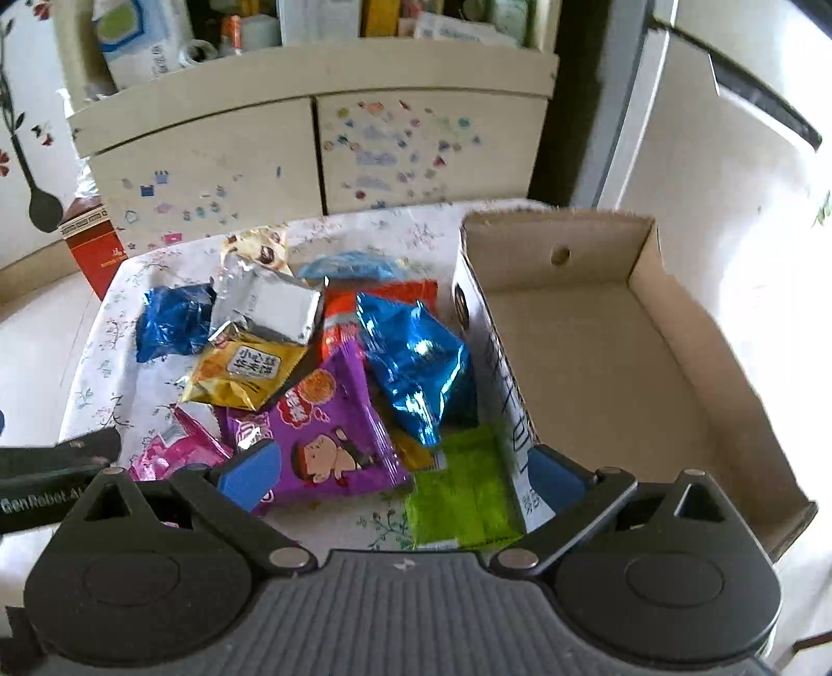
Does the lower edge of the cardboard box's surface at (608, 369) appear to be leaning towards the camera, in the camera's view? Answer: yes
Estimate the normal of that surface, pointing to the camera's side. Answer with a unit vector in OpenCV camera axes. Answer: (0.01, -0.61, -0.79)
